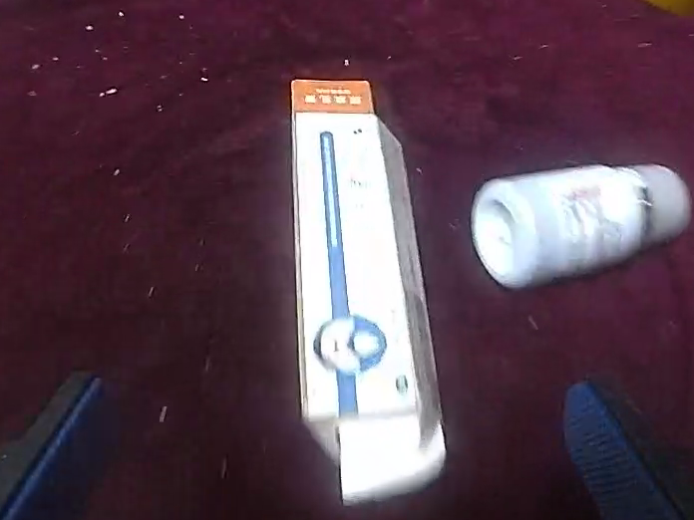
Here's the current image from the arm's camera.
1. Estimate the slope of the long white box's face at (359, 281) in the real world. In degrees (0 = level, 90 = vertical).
1 deg
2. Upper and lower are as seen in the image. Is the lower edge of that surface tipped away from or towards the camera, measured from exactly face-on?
towards
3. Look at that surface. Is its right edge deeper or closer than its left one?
deeper
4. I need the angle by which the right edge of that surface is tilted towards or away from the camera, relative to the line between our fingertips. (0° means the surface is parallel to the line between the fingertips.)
away by 5 deg
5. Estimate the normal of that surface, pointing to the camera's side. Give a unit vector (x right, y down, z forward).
(0.11, -0.54, -0.84)
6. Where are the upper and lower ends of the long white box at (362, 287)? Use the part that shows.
(336, 73) and (387, 499)
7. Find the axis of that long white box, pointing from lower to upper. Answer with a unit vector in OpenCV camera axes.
(-0.09, -0.85, 0.53)
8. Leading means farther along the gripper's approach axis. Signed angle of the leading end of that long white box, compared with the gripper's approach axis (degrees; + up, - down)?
38
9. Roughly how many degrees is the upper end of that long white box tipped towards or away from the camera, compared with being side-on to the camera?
away by 33 deg
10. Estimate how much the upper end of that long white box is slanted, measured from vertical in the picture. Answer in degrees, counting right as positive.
-7
